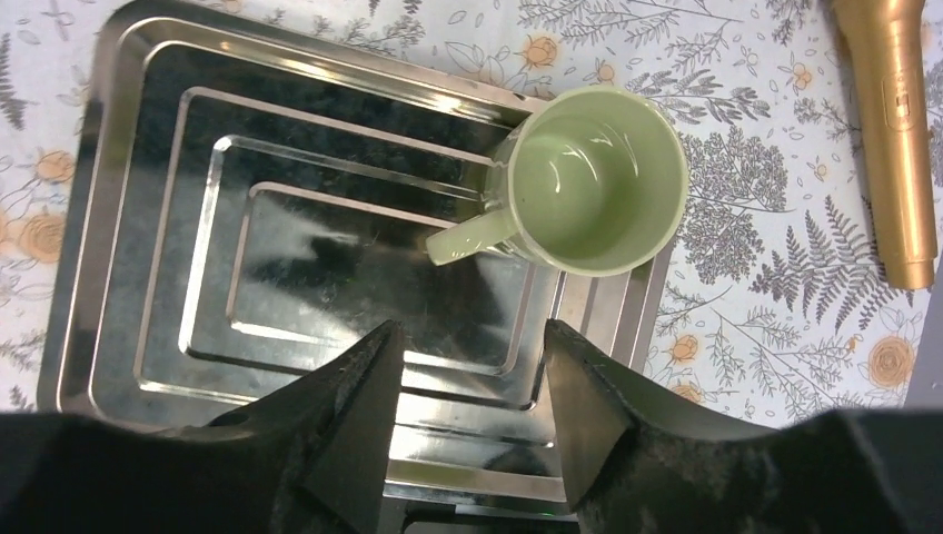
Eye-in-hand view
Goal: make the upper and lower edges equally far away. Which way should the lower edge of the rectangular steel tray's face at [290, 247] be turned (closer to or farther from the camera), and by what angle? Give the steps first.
Normal (right, down, forward): (0.15, 0.08, -0.98)
Result: Turn it 3° closer to the camera
